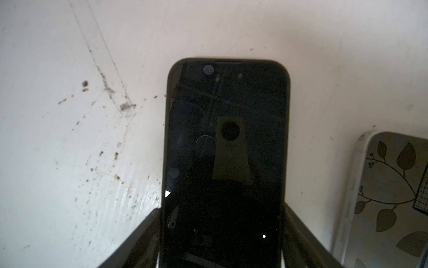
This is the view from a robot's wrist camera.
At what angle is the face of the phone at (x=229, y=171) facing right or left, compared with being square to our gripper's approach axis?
3 deg left.
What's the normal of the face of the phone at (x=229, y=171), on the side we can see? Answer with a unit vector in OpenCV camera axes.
(-0.08, 0.01, -1.00)
